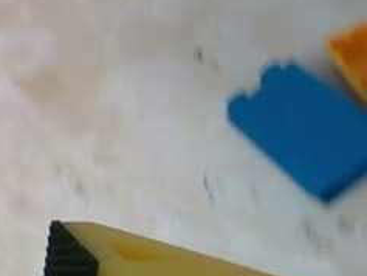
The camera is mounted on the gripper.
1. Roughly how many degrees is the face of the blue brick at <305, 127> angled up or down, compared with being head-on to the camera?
10° up
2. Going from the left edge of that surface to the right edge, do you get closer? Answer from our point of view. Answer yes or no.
yes
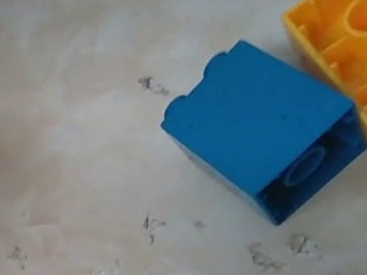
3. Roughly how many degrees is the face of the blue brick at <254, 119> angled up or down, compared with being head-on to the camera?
24° up
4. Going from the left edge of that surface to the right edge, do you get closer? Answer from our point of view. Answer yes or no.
yes
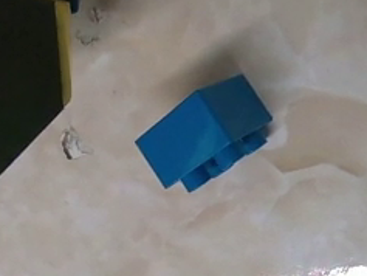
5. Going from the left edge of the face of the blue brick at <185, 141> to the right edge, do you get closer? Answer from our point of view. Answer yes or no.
yes
